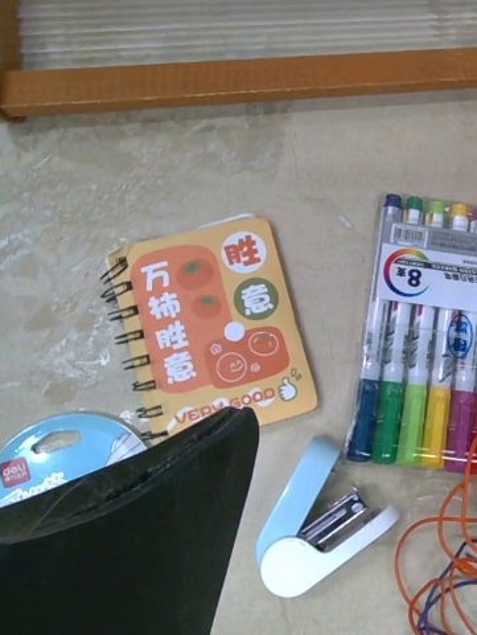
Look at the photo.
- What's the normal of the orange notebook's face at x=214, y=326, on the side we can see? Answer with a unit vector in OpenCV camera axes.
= [-0.15, -0.17, -0.97]
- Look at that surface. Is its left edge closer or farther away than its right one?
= farther away
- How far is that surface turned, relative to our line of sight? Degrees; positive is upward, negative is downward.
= 9
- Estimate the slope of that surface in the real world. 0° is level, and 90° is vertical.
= 2°
